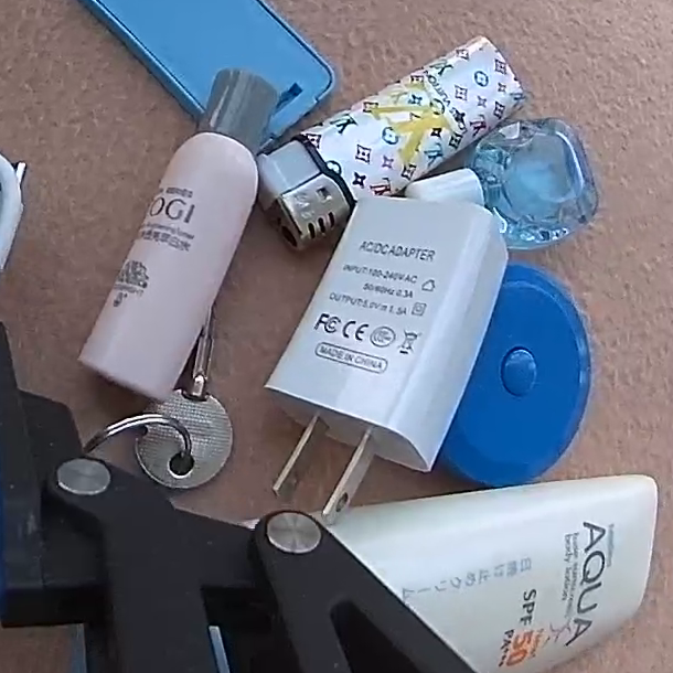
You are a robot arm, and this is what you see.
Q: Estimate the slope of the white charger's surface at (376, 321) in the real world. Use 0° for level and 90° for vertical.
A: 46 deg.
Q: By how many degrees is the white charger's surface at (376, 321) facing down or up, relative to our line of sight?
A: Up by 31 deg.
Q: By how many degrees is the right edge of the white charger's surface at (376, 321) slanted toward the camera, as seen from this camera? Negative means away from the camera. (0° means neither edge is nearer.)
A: 22
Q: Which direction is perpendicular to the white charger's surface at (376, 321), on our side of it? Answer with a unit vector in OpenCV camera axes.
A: x=-0.37, y=-0.47, z=-0.80
